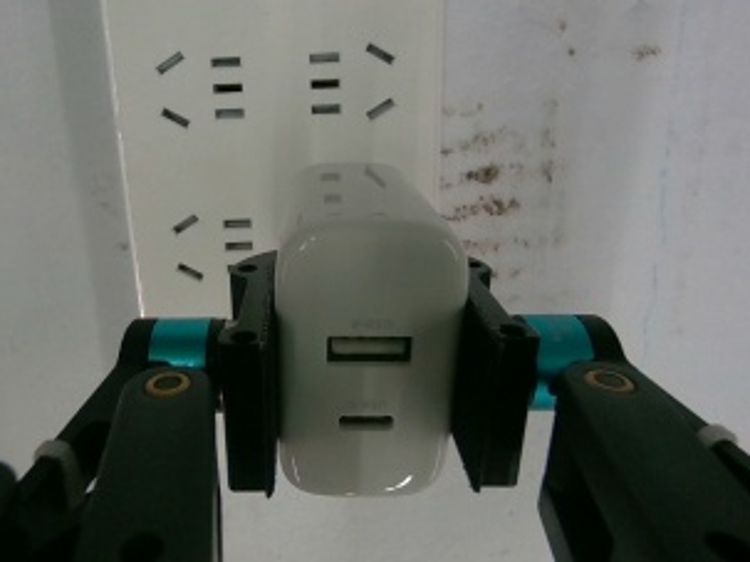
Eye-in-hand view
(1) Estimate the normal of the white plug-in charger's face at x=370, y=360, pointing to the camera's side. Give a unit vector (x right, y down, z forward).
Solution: [0.15, 0.32, -0.94]
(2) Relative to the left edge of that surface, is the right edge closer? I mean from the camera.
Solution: no
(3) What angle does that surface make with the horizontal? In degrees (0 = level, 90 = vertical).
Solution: 1°
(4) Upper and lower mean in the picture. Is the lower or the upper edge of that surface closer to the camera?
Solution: upper
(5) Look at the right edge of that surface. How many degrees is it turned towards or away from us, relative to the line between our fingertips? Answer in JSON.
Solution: {"direction": "away", "degrees": 1}
